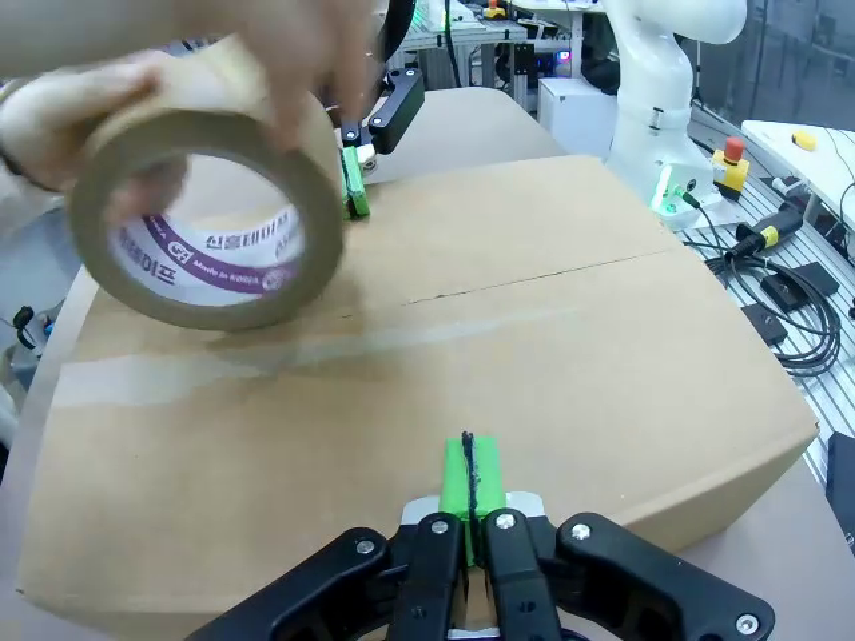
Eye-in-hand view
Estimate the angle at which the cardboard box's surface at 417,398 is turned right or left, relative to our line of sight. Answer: 5 deg left.
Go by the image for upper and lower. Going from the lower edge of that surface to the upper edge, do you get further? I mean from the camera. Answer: Yep.
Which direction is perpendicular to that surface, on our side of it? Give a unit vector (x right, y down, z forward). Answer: (-0.06, -0.72, -0.69)
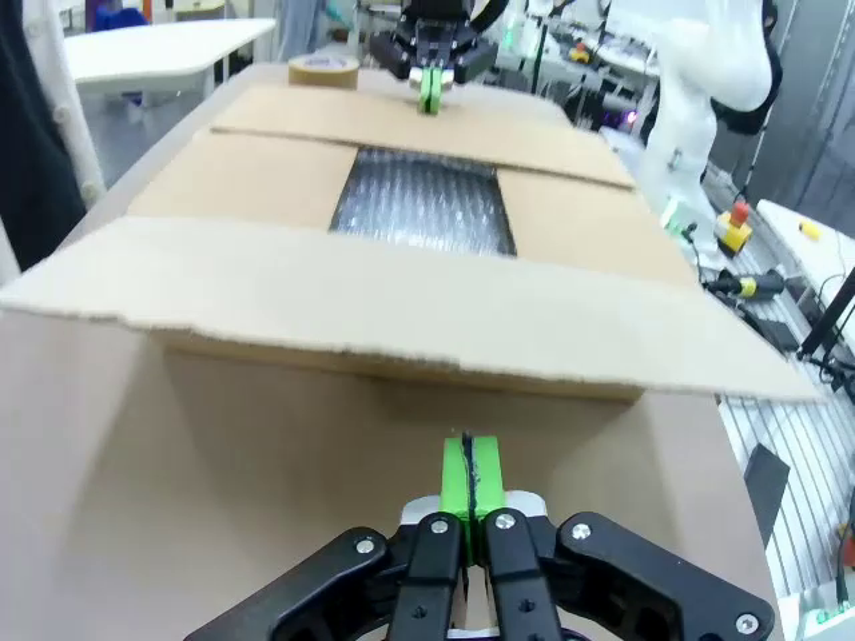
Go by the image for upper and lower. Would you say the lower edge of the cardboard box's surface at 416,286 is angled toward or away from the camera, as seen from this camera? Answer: Toward.
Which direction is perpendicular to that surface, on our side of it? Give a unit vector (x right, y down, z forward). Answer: (0.16, -0.89, -0.43)
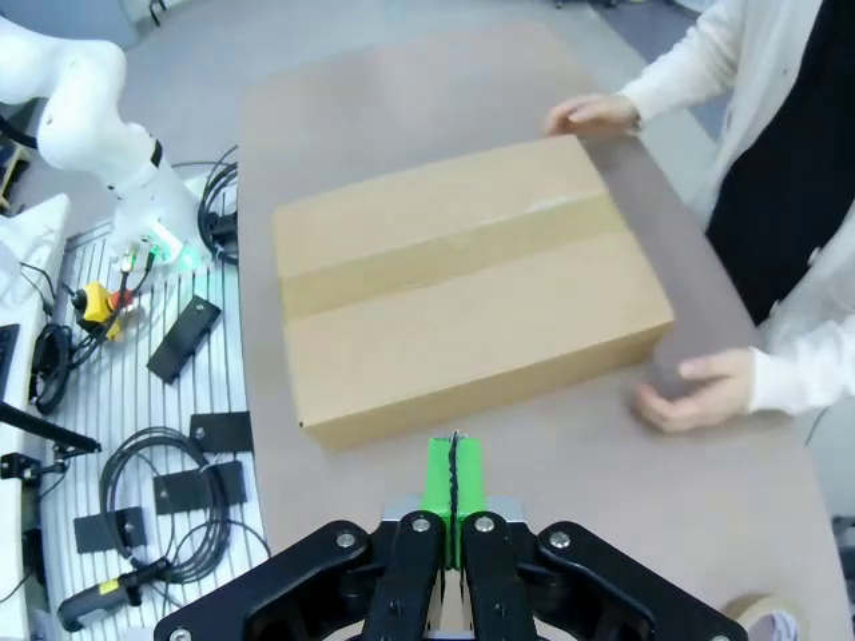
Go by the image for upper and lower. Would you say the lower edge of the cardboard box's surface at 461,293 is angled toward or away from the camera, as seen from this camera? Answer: Toward.
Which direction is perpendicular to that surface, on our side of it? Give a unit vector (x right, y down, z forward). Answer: (-0.10, -0.45, -0.89)
